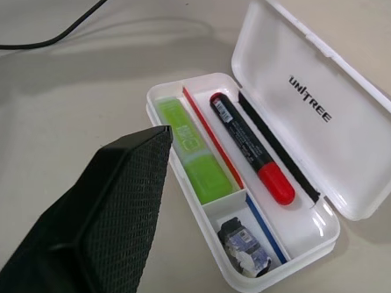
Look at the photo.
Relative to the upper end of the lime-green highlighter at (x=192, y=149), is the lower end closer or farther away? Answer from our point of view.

closer

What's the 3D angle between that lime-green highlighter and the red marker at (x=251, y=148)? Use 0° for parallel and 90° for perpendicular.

1°

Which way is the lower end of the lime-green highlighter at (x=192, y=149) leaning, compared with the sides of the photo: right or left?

right

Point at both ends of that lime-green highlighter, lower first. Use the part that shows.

(x=218, y=200) and (x=166, y=98)

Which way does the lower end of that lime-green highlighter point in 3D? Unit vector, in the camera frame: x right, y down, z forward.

x=0.36, y=0.68, z=-0.63

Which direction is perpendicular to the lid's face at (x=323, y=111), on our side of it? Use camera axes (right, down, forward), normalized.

x=-0.91, y=0.16, z=-0.37

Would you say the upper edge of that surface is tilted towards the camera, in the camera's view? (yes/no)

yes

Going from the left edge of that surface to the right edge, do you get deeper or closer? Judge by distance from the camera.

closer

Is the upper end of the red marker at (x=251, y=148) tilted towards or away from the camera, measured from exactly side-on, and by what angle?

34° away from the camera

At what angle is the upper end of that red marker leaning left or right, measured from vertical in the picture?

34° left

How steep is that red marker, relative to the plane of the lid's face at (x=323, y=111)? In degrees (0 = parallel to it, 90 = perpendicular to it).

0°

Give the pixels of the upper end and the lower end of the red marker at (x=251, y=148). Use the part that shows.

(x=214, y=93) and (x=290, y=203)

